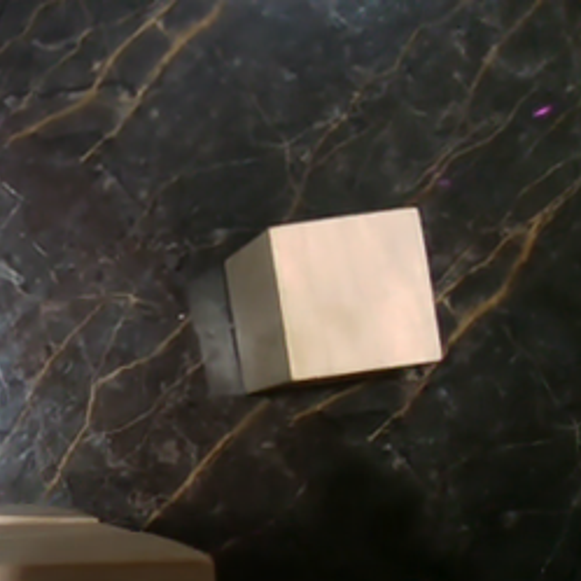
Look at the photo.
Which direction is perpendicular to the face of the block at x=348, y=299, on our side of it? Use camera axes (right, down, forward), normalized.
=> [0.35, -0.15, -0.92]
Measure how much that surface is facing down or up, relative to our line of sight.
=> Up by 9°.
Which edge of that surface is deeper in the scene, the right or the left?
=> Right.
